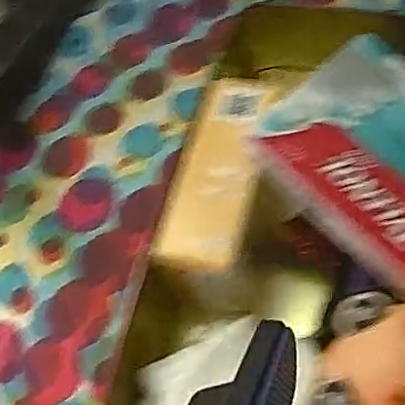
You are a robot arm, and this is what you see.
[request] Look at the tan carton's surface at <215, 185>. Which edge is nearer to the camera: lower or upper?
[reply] the lower edge
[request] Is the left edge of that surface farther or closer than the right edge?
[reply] farther
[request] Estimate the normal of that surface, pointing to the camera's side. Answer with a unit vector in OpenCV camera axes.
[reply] [-0.20, -0.47, -0.86]
